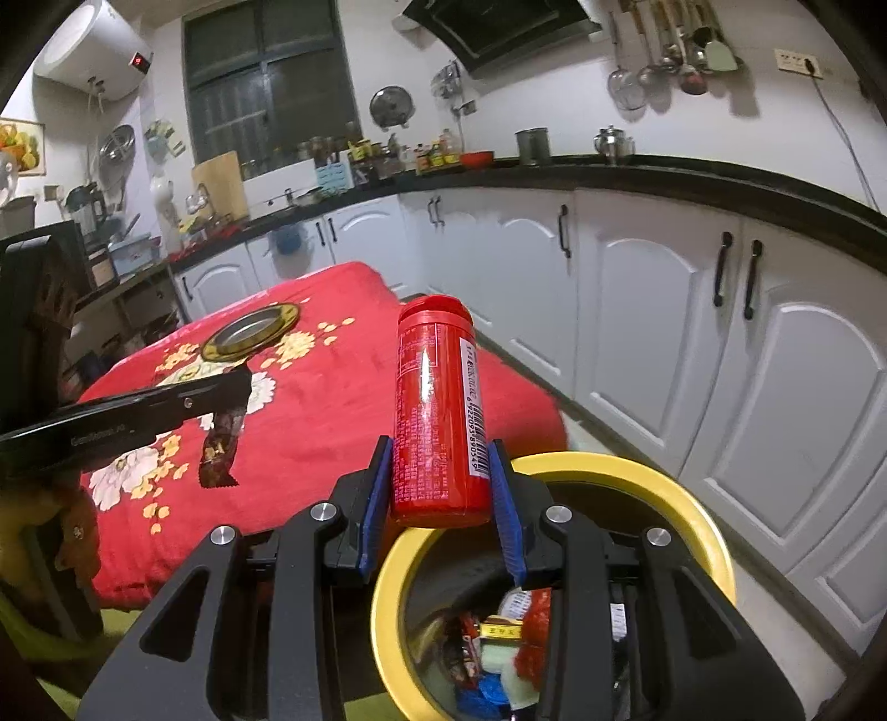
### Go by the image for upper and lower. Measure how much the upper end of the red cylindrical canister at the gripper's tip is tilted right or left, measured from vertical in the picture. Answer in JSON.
{"direction": "left", "degrees": 3}

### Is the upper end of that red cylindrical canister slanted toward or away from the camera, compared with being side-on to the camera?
Away

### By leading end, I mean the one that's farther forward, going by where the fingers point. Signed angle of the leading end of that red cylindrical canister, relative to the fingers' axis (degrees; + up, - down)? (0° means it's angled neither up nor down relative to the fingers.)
39

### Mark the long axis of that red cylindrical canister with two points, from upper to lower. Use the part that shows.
(433, 295) and (444, 529)

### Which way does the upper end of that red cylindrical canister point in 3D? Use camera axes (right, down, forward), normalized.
x=-0.05, y=-0.80, z=0.60

